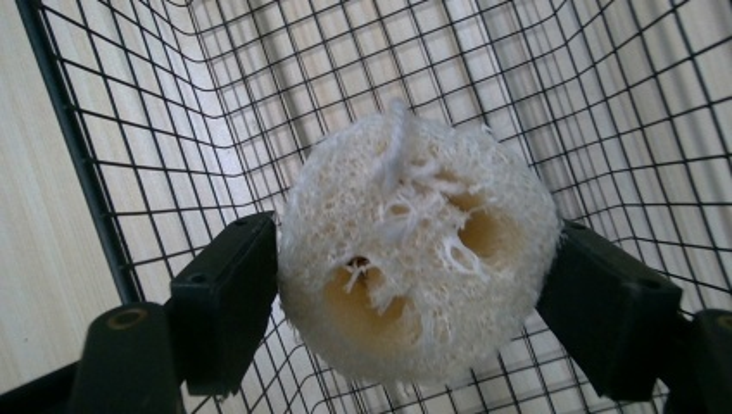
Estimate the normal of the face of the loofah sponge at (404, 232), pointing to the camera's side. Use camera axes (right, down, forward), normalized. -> x=0.03, y=0.19, z=-0.98
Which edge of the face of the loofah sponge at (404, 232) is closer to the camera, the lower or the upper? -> Upper
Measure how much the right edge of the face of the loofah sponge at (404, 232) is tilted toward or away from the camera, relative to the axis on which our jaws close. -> Away by 1 degree
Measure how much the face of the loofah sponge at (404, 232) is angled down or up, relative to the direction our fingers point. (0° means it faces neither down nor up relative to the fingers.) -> Up by 7 degrees
